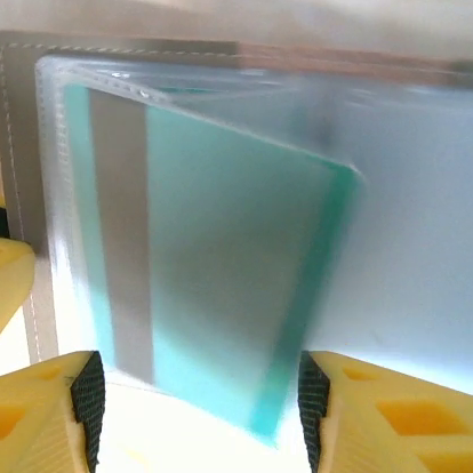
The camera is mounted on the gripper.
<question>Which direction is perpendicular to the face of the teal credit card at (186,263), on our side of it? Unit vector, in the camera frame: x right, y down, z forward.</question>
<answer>(-0.25, 0.37, -0.89)</answer>
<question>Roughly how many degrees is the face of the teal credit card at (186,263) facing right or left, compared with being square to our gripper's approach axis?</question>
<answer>left by 19 degrees</answer>
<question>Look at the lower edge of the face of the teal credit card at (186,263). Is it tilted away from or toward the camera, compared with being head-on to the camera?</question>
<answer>away from the camera</answer>
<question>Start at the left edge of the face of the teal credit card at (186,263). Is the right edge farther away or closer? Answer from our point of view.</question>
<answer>closer</answer>
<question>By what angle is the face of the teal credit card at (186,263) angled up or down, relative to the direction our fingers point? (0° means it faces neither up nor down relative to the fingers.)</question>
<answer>up by 7 degrees</answer>
